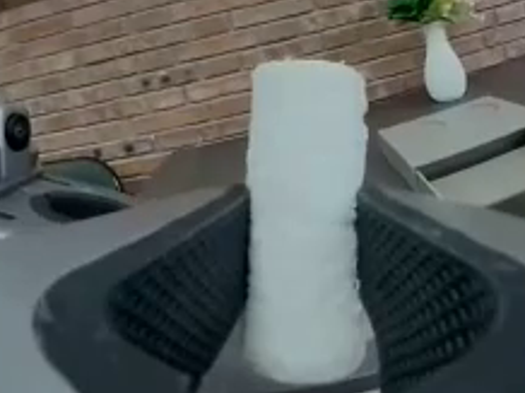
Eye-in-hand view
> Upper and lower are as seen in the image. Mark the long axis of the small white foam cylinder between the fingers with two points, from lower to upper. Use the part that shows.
x=309, y=382 and x=300, y=61
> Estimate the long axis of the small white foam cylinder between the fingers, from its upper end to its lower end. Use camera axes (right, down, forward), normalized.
[0.01, 0.99, 0.15]
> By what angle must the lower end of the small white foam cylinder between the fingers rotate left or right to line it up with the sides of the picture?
Turn it 1 deg left
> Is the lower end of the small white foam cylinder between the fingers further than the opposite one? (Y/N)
Y
